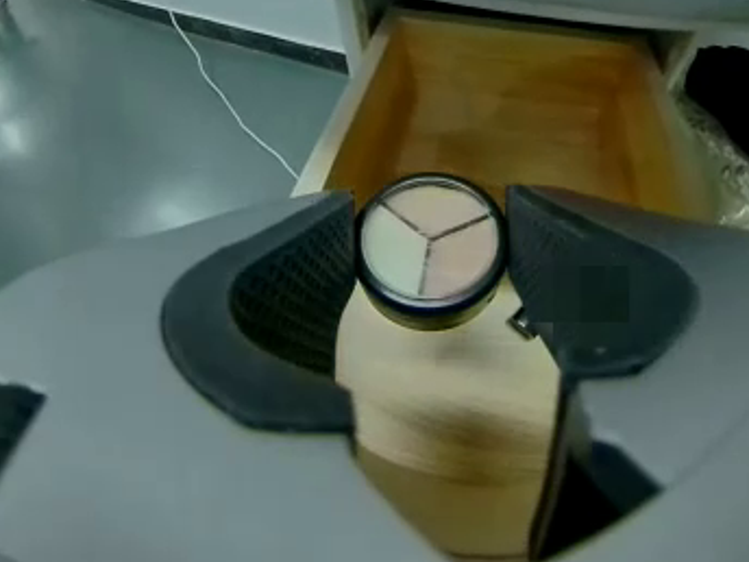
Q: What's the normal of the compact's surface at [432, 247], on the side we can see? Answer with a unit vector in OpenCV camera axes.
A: [-0.16, -0.02, -0.99]
